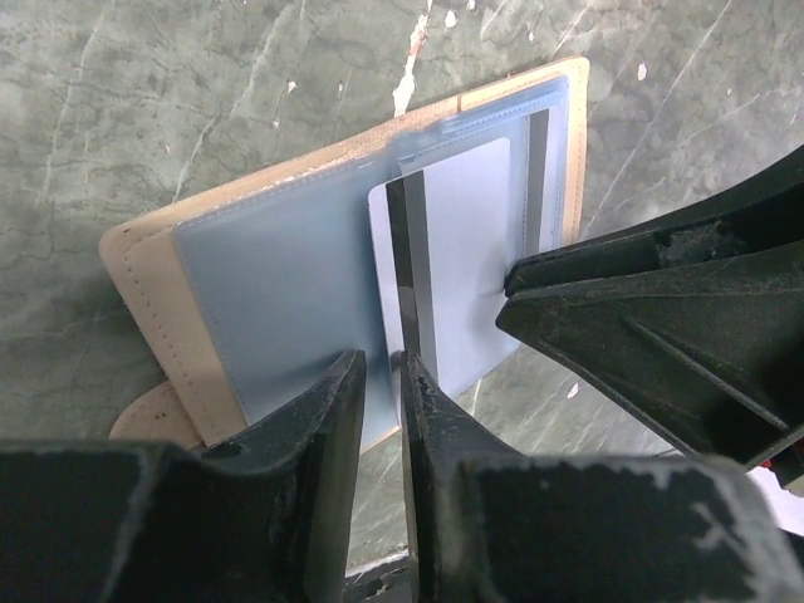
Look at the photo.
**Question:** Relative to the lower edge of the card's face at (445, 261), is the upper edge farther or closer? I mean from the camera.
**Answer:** Closer

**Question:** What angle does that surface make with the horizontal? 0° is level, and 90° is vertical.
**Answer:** 1 deg

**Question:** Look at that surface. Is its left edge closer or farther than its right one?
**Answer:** Closer

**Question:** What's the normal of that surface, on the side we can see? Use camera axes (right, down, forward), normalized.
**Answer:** x=0.62, y=0.34, z=-0.71

